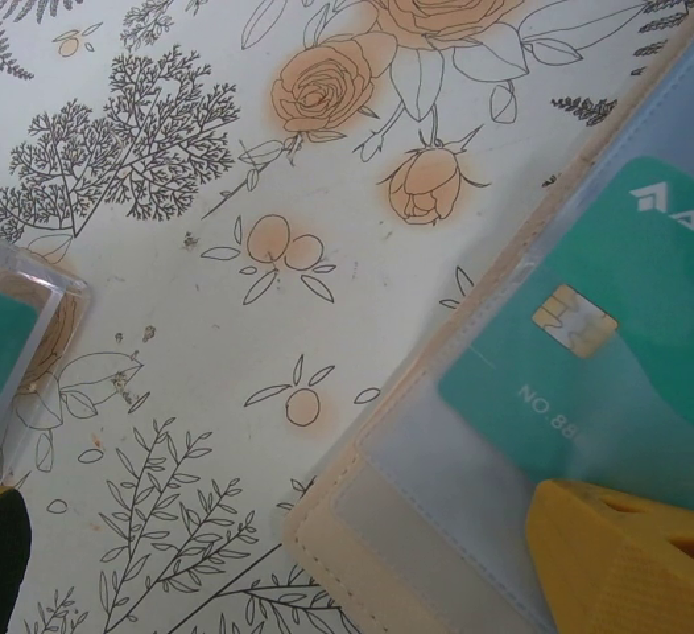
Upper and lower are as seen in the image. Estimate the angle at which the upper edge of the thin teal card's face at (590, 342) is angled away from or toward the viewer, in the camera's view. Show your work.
Normal (right, down, forward): x=-0.33, y=-0.28, z=-0.90
Result: 14° away

